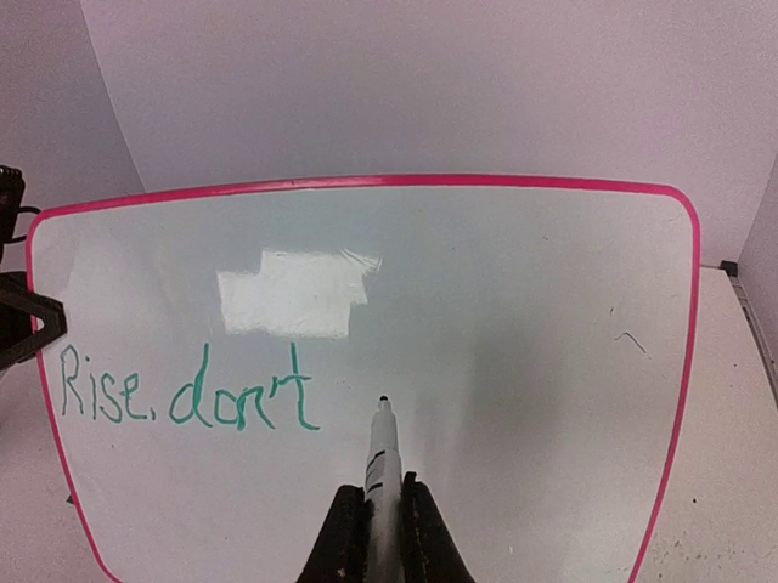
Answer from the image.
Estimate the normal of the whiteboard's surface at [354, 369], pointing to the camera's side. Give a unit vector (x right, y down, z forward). (-0.04, 0.11, -0.99)
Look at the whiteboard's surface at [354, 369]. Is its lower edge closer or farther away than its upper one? Farther away
